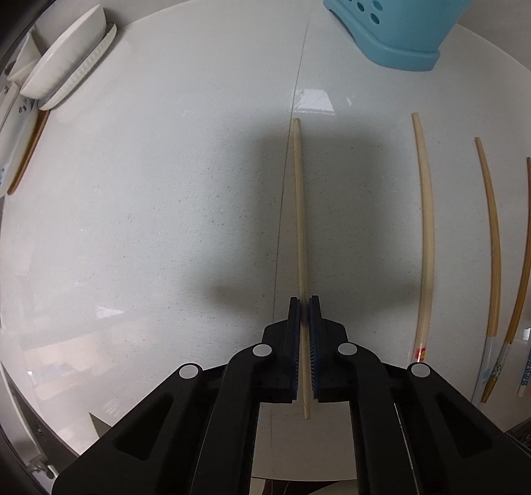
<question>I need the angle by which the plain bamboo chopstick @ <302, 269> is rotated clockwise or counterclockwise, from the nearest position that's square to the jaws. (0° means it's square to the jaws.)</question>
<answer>counterclockwise by 2°</answer>
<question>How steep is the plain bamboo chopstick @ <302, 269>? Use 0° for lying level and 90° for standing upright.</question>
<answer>1°</answer>
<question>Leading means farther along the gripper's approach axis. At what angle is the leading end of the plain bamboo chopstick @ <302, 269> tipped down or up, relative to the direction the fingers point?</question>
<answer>up by 70°</answer>
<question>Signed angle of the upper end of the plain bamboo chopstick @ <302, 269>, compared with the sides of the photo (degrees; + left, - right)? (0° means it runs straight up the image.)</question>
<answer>2</answer>
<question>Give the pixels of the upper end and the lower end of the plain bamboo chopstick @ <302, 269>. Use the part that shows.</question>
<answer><297, 118> and <307, 419></answer>
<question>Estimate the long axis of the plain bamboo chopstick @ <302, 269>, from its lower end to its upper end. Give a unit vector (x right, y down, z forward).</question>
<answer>(-0.02, -0.99, 0.11)</answer>
